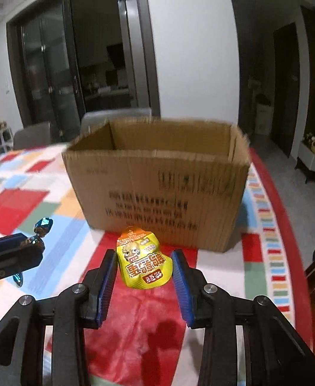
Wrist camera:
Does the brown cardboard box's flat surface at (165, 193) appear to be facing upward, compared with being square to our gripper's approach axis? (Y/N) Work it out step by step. Normal (right, down, forward): (-0.27, 0.61, -0.75)
Fingers: (-0.07, -0.19, 0.98)
Result: N
